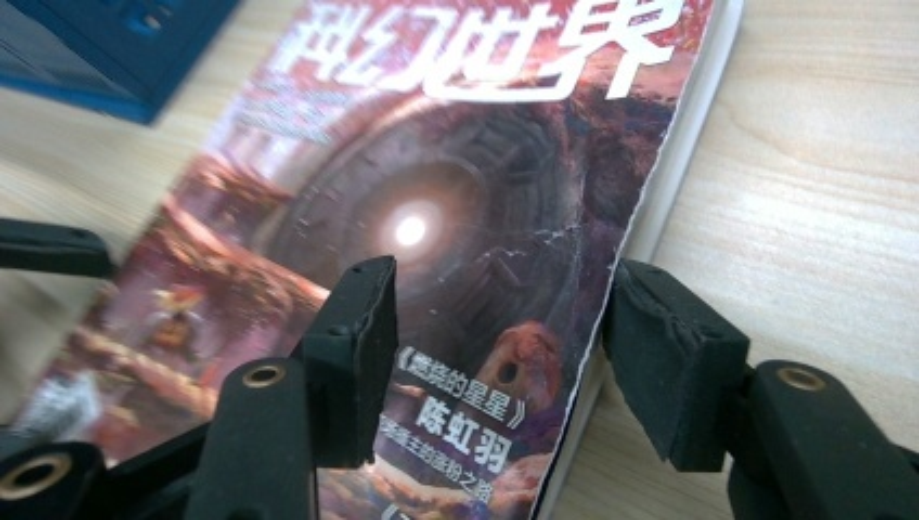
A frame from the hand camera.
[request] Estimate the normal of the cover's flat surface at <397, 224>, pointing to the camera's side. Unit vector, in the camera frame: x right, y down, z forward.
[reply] [-0.32, -0.40, -0.86]
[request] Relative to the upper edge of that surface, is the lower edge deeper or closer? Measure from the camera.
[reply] Closer
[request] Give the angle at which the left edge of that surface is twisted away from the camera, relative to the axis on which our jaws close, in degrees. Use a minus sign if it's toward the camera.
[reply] 19
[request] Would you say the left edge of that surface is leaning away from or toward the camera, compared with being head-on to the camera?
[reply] Away from the camera
